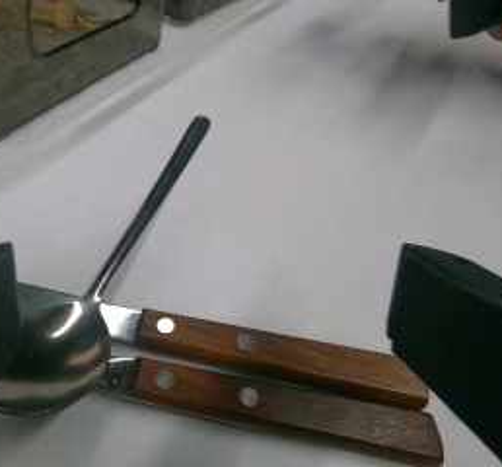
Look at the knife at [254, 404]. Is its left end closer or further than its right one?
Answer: closer
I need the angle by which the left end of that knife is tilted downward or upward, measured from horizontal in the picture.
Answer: upward by 11°
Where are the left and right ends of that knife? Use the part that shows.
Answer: [99, 372] and [442, 442]
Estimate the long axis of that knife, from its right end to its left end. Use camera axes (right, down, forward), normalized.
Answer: (-0.97, -0.19, -0.17)
